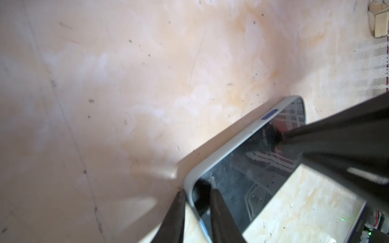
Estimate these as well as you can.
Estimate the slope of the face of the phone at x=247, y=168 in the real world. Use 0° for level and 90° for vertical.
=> 3°
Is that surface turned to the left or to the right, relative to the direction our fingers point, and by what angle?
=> Right by 29°
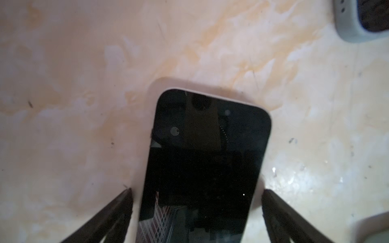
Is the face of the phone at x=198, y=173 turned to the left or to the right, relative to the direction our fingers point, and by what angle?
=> 0°
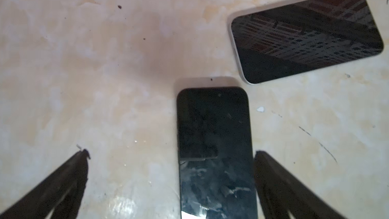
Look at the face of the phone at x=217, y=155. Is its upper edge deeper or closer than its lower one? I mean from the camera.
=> Closer
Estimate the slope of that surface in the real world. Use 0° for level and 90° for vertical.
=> 2°
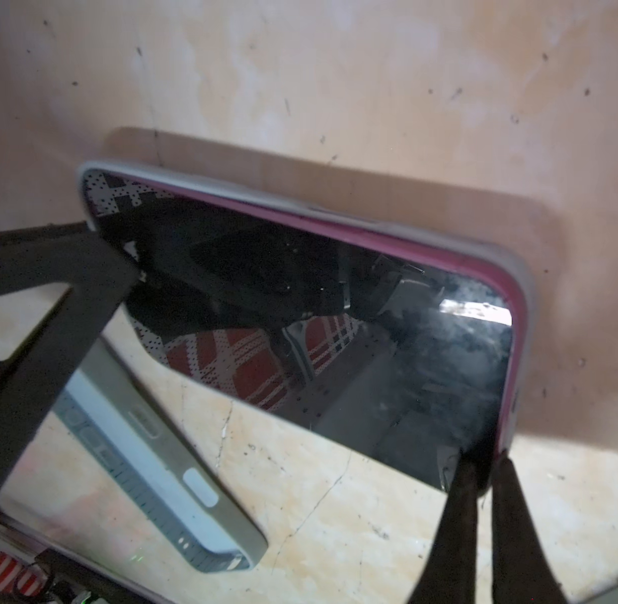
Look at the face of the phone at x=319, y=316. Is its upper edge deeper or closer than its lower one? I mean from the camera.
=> Closer
